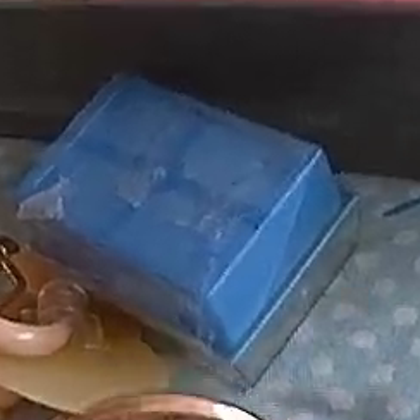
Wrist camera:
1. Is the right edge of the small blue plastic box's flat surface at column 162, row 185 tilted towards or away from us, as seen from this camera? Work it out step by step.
Normal (right, down, forward): (-0.29, -0.54, -0.79)
Result: Towards
